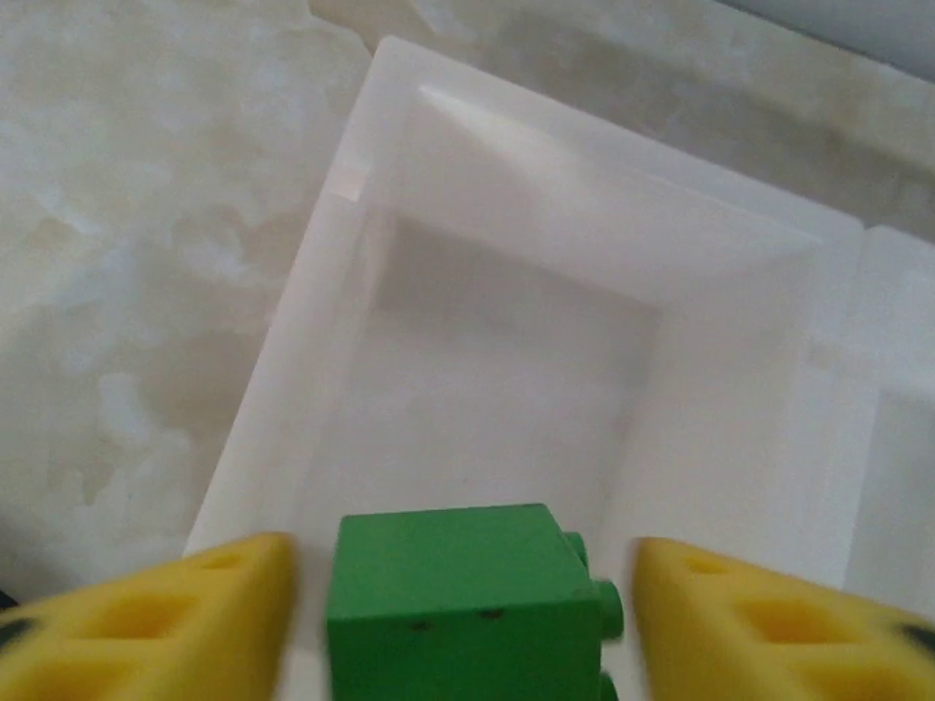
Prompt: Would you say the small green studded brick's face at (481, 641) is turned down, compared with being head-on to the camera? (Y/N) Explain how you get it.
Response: Normal (right, down, forward): (0.05, 0.10, -0.99)
Result: Y

